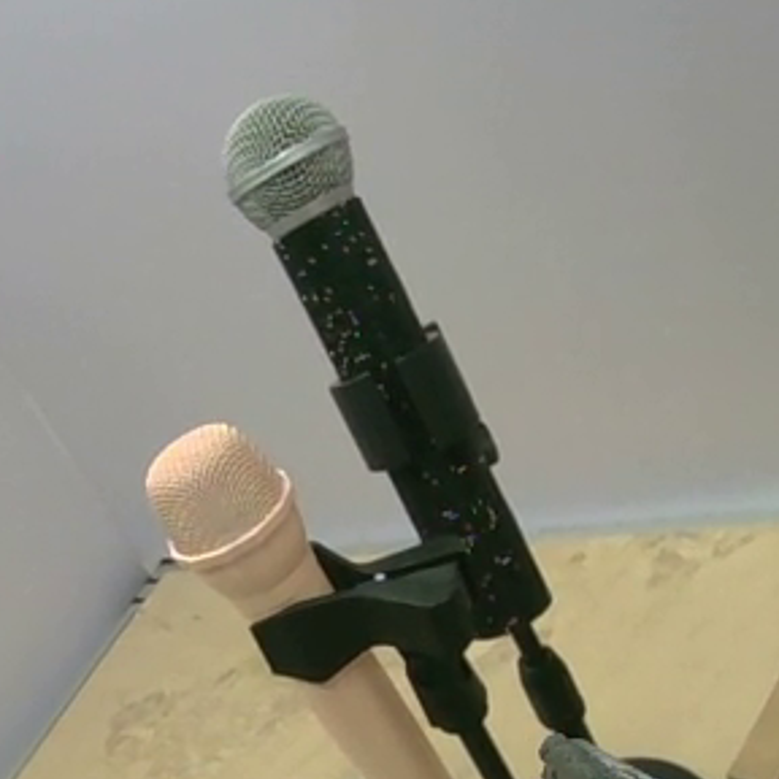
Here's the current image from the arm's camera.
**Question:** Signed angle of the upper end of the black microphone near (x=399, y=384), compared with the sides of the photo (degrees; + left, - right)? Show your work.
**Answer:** Ends: upper (x=251, y=107); lower (x=539, y=648)
Result: 28

